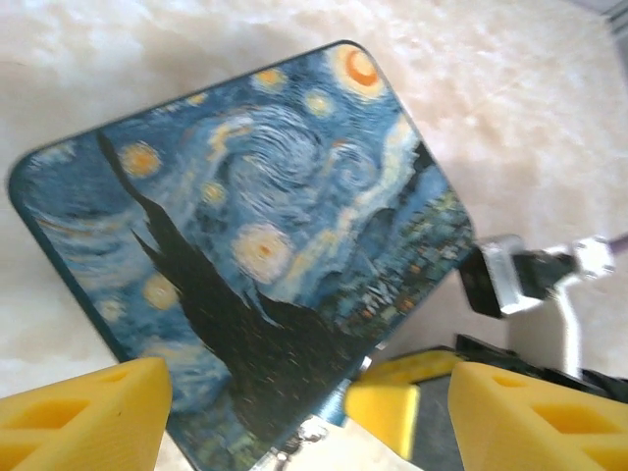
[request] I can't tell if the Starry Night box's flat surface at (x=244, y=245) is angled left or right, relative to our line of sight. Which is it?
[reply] right
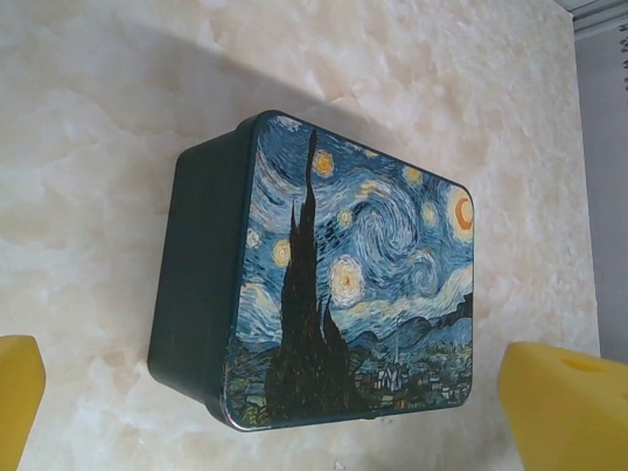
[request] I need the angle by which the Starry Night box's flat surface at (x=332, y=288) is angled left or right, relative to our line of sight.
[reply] 45 degrees right
